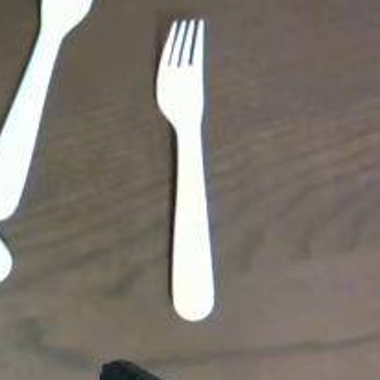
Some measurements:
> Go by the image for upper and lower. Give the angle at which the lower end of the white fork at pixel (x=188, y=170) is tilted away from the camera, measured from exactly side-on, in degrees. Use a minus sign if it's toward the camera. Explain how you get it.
Ends: lower (x=196, y=319); upper (x=178, y=21)
Axis, upper to lower (right, down, forward): x=0.05, y=1.00, z=0.06
Result: 2
